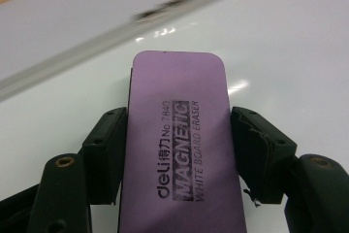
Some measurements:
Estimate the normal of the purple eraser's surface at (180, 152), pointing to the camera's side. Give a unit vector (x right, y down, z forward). x=0.10, y=-0.42, z=-0.90
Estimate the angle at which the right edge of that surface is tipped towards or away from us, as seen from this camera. 8° away from us
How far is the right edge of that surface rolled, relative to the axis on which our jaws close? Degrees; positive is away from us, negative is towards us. 2
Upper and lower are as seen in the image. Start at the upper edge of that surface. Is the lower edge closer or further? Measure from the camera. Closer
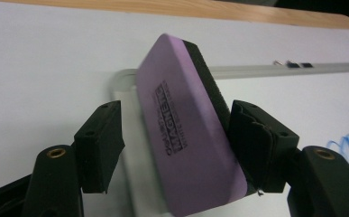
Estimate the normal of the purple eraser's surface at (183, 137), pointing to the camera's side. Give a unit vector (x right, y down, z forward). x=-0.73, y=-0.06, z=-0.68
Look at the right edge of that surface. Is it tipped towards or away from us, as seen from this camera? Towards us
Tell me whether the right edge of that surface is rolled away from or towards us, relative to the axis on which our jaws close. Towards us
